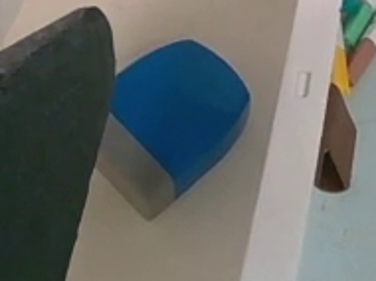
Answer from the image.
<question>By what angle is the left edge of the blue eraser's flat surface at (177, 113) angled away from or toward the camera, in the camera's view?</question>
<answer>4 deg toward.</answer>
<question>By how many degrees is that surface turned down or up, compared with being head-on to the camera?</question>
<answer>29 deg up.</answer>
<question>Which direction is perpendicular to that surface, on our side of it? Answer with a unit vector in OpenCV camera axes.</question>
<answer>[0.07, -0.45, -0.89]</answer>
